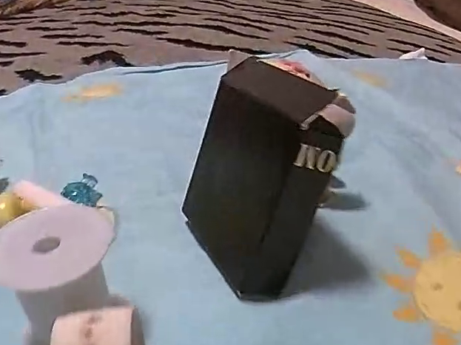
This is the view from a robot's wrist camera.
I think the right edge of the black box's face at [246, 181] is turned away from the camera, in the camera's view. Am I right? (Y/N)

N

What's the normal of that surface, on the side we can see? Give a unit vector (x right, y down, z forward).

[-0.84, -0.10, -0.53]

